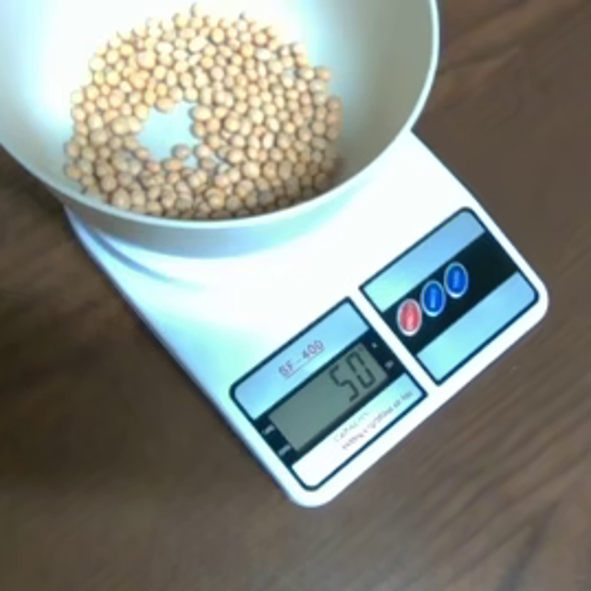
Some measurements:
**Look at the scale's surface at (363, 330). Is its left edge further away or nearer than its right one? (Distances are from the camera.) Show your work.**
Normal (right, down, forward): [0.16, -0.31, -0.94]
Result: Nearer.

